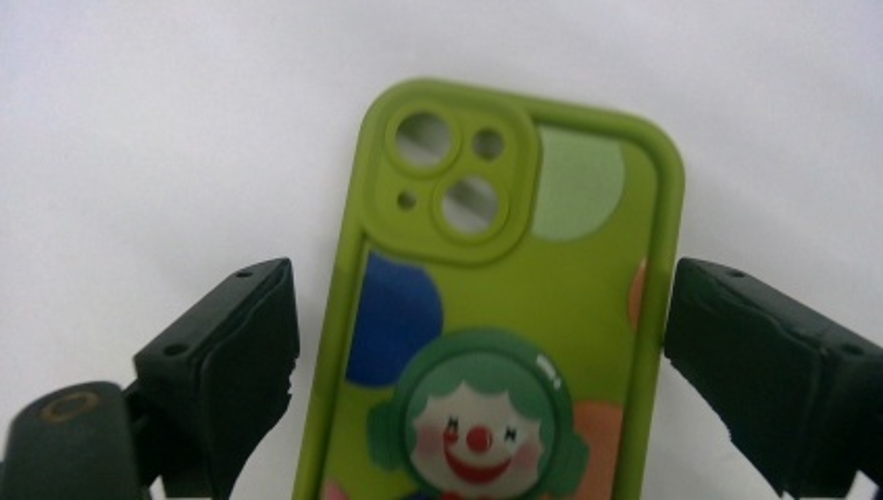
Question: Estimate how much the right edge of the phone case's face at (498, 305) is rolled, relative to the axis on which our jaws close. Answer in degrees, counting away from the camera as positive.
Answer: 1

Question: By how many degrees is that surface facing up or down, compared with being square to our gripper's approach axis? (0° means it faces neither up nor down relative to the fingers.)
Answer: 20° up

